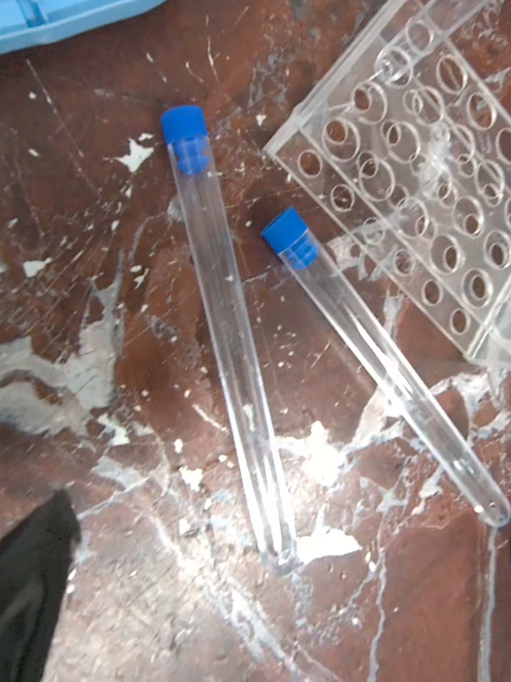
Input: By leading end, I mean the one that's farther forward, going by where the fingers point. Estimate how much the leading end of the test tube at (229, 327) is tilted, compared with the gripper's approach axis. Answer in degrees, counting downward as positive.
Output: -64
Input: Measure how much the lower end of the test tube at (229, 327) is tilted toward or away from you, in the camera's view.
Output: away by 7°
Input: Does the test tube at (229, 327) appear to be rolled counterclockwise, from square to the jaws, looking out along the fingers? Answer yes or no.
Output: yes
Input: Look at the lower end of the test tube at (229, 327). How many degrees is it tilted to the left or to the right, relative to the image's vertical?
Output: right by 13°
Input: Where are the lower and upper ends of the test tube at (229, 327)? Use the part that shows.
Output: (283, 569) and (180, 106)
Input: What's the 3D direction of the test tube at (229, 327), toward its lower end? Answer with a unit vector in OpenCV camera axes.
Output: [0.24, 0.96, 0.14]
